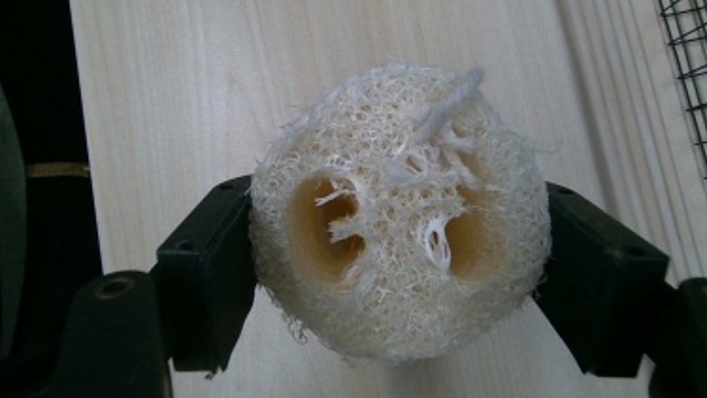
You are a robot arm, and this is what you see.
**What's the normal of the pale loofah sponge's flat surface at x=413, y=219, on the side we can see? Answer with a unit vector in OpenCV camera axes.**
[-0.14, 0.10, -0.98]

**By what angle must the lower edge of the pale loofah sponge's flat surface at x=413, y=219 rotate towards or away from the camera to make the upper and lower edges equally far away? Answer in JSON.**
{"turn": "towards", "degrees": 9}

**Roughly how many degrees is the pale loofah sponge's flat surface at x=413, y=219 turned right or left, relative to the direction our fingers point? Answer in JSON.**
{"direction": "left", "degrees": 10}

